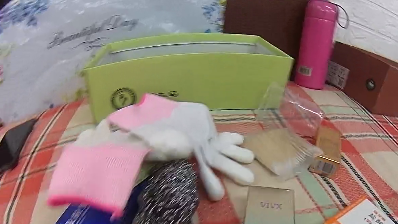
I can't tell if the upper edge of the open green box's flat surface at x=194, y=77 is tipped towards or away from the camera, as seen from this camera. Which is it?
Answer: Towards the camera
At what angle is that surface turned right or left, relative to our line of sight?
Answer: Right by 6 deg
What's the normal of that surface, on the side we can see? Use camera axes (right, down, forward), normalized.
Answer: x=0.13, y=0.48, z=-0.87
